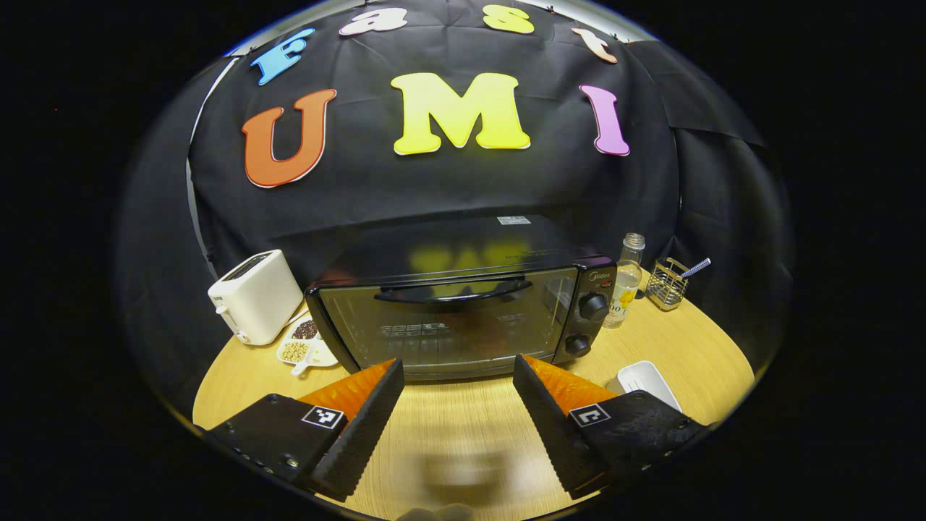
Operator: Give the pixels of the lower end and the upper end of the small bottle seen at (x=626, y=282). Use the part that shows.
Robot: (x=611, y=329) and (x=635, y=233)
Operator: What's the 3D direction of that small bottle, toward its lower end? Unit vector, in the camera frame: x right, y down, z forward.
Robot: [-0.01, 0.97, 0.25]
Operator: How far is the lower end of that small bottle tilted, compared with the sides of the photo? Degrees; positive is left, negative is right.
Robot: 14
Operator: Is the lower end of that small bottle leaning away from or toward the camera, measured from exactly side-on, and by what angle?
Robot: Away from the camera by 17 degrees
